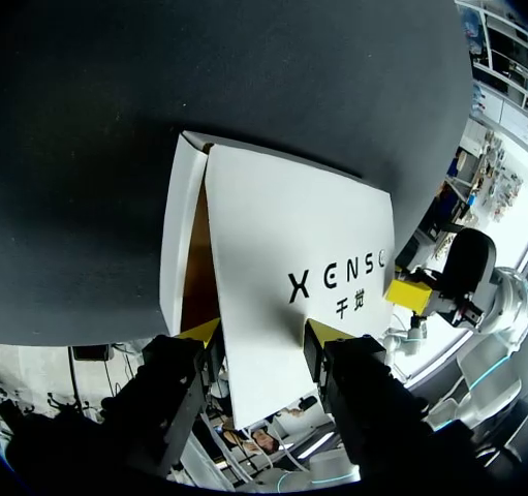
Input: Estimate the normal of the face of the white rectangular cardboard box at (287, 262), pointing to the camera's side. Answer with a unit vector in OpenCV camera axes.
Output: [0.63, 0.07, -0.78]
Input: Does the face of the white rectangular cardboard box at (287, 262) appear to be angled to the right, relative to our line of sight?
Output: Yes
